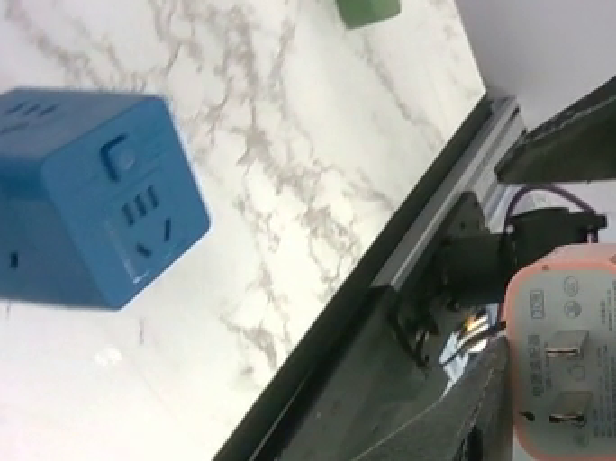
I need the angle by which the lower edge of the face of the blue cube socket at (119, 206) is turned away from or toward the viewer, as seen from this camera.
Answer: away by 5°
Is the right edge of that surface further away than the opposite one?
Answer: yep
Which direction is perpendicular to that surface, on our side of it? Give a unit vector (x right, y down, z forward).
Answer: (0.85, 0.08, -0.52)
